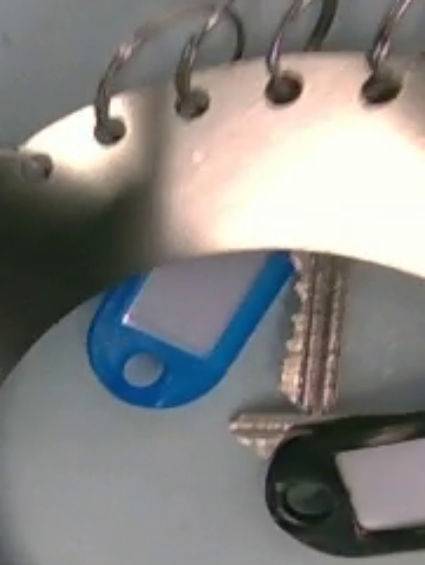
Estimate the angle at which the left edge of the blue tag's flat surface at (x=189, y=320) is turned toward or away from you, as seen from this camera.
1° toward me

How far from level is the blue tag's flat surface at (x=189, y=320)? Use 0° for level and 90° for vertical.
8°

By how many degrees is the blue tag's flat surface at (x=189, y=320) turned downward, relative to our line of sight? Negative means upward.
4

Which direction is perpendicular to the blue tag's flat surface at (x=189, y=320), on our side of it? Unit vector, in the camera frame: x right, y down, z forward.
x=0.04, y=0.03, z=-1.00

